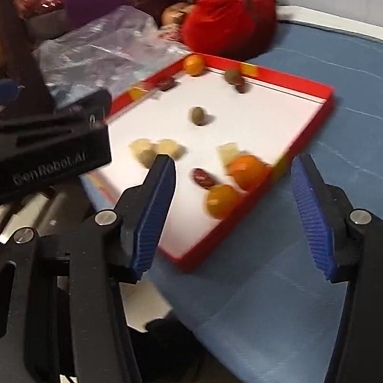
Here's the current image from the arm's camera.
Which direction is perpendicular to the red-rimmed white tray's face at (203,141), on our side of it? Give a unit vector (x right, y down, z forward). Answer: x=-0.27, y=-0.58, z=-0.77
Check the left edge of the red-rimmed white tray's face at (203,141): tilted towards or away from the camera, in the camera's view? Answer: Away from the camera
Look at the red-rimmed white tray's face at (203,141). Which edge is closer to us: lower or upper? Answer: The lower edge
